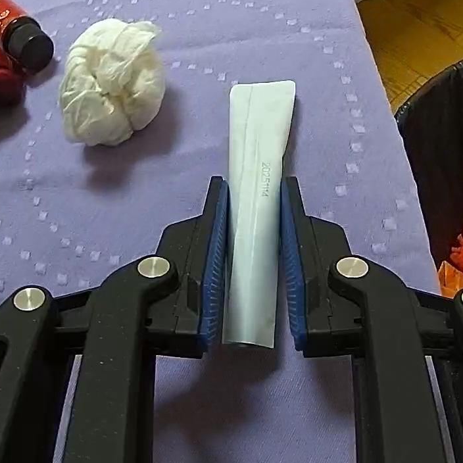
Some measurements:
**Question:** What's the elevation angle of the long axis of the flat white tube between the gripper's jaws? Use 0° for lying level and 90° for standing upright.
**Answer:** 2°.

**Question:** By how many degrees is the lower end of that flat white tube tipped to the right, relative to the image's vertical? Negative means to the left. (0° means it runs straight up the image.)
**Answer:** -1

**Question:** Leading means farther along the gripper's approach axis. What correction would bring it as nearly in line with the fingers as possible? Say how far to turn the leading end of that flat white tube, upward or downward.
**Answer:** Turn it downward by 37°.

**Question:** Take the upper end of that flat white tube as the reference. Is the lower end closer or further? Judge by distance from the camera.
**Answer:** Closer.

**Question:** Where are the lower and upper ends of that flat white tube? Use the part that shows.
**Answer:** (250, 348) and (256, 78)

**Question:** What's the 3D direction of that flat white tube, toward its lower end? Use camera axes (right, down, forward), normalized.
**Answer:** x=-0.05, y=0.95, z=-0.31

